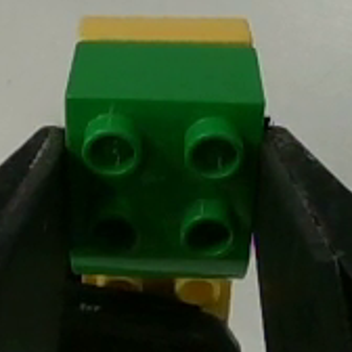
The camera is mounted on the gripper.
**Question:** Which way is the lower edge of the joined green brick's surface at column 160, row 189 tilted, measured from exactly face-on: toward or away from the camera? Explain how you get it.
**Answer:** Normal (right, down, forward): x=0.03, y=0.49, z=-0.87
Result: Away from the camera.

